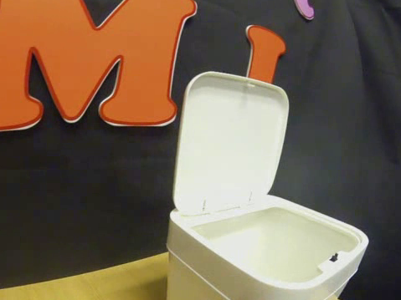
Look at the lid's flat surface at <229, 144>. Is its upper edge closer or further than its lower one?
closer

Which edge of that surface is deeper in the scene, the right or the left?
right

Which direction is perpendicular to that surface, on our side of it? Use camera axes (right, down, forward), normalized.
x=0.59, y=0.19, z=-0.79

